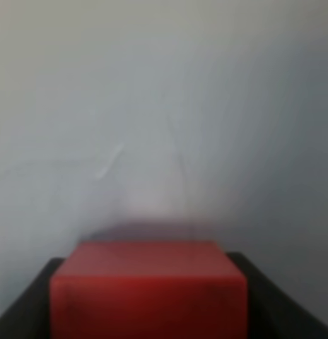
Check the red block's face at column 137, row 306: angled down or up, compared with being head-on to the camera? Down
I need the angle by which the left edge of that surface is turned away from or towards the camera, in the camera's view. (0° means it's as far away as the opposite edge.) 0°
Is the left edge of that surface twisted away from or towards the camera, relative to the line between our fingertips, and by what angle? 3° away from the camera
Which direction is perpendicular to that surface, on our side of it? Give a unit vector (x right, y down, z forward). x=0.07, y=0.08, z=-0.99
